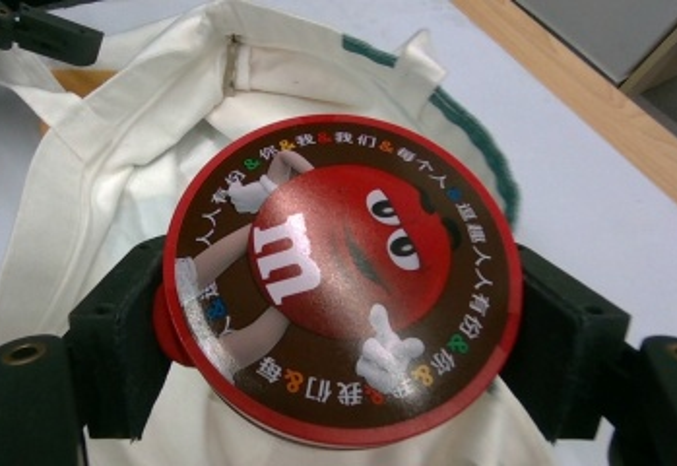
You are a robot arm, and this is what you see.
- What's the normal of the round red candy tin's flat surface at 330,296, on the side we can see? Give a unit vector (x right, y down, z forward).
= [0.12, -0.43, -0.90]
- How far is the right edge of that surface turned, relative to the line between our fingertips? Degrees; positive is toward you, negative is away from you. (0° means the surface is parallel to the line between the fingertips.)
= -1
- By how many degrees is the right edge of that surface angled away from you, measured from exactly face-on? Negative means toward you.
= 7
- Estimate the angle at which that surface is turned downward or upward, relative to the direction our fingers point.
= 42° up
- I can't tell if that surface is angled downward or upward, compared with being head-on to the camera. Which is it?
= up
